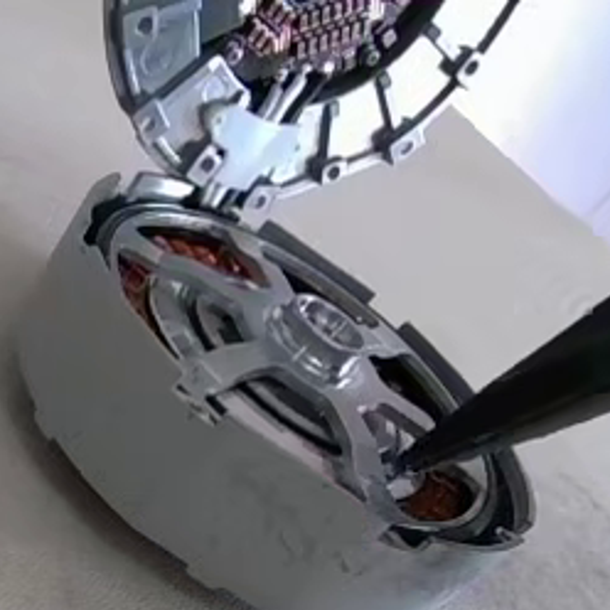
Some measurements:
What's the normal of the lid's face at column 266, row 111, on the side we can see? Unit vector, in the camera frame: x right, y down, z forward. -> x=0.62, y=0.50, z=-0.61
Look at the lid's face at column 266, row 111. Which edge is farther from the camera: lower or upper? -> the lower edge
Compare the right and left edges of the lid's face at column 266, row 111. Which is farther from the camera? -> the right edge
